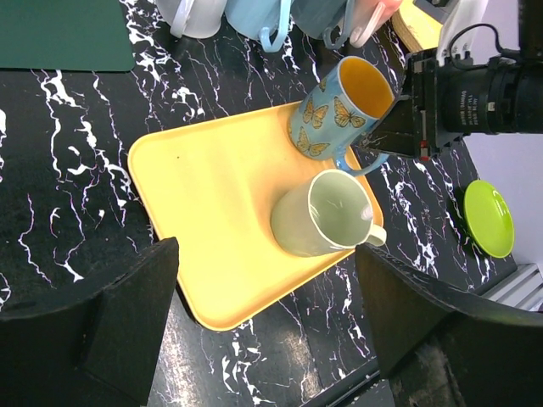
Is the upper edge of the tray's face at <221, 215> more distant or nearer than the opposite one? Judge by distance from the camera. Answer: More distant
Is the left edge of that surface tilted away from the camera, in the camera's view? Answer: Nope
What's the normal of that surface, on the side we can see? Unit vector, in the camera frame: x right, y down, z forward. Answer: [0.48, -0.28, -0.83]
